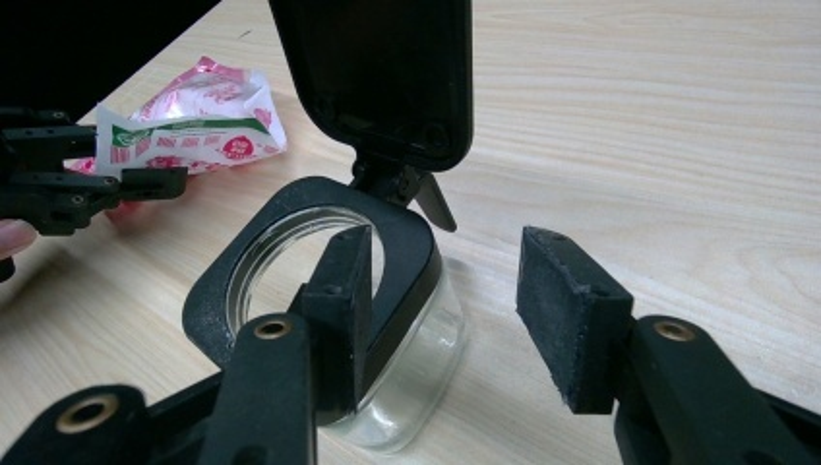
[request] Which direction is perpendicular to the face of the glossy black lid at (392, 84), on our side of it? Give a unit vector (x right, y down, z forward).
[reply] (-0.62, 0.60, -0.51)
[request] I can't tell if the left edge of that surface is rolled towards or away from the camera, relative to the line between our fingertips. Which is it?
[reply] Away from the camera
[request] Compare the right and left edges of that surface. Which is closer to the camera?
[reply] The right edge
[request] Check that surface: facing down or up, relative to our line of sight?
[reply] Down
